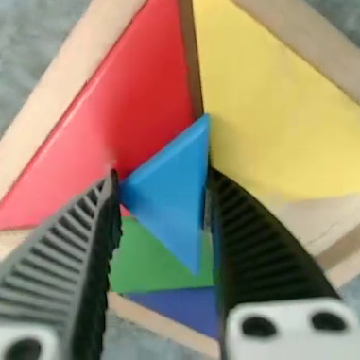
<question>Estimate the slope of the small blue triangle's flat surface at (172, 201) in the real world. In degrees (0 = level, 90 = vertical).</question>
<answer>8°</answer>
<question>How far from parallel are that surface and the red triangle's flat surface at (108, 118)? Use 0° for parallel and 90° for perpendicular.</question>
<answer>8°</answer>
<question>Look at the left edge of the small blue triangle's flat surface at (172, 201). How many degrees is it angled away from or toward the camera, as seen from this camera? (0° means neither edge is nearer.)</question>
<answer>away by 8°</answer>
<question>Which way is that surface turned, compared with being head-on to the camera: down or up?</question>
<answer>down</answer>
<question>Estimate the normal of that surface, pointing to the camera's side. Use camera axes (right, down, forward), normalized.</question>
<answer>x=-0.10, y=0.55, z=-0.83</answer>
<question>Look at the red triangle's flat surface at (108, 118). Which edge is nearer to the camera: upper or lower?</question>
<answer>upper</answer>
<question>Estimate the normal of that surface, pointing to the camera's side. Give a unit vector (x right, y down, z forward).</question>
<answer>x=0.03, y=0.60, z=-0.80</answer>
